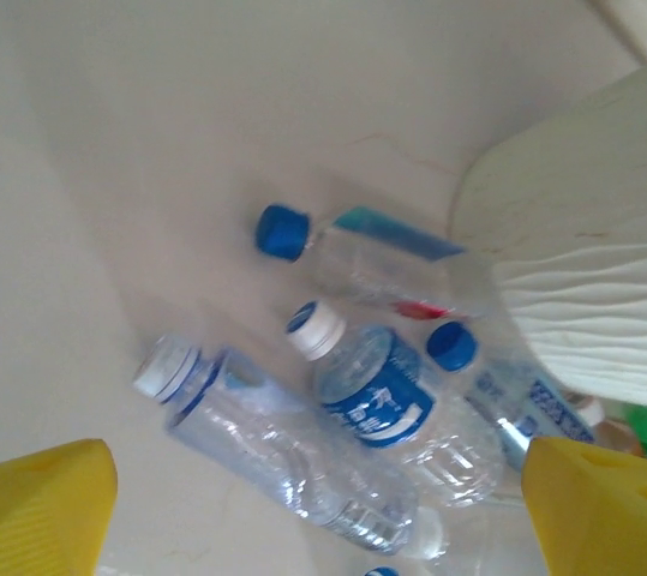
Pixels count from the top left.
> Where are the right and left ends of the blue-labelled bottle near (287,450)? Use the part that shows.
(442,551) and (146,357)
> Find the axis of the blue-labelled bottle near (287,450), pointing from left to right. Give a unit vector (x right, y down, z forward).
[0.76, 0.60, 0.26]
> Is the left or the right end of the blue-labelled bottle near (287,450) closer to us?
left
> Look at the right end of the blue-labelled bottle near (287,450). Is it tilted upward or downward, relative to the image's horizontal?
down
